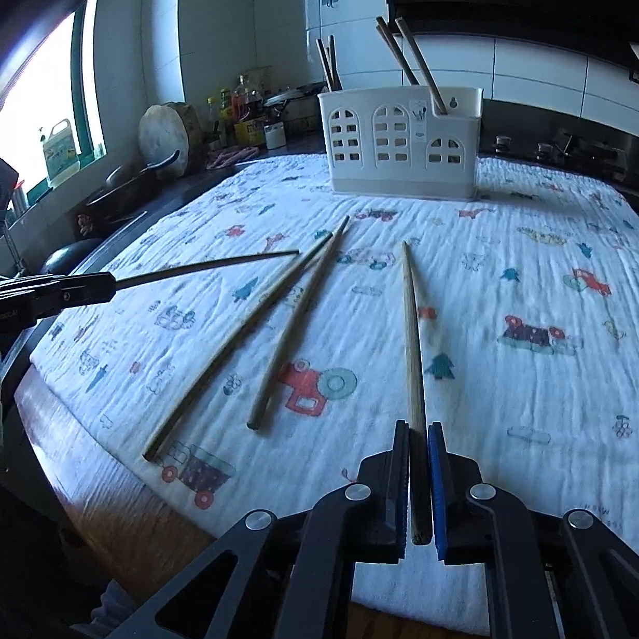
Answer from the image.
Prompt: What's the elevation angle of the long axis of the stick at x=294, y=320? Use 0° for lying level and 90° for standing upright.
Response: 1 degree

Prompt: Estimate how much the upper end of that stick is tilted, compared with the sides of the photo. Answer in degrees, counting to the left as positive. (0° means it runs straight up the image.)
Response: -25

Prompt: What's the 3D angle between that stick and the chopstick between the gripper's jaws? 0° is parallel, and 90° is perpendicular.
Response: 12 degrees

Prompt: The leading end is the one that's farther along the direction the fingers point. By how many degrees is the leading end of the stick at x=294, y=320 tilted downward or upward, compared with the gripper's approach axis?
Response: 34 degrees up

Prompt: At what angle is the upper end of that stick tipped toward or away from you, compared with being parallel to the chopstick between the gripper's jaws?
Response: 12 degrees toward

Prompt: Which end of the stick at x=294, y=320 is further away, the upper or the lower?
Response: upper

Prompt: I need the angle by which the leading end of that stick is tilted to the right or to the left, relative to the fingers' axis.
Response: 5 degrees right

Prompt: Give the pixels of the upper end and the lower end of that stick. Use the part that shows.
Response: x=348, y=216 and x=250, y=428

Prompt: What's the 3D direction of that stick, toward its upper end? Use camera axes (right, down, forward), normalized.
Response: [0.27, -0.68, 0.68]

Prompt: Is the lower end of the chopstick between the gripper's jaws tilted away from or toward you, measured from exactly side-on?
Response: toward

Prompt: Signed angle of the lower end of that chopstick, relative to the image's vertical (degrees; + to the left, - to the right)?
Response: -3

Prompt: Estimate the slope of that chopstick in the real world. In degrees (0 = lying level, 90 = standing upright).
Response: 9 degrees

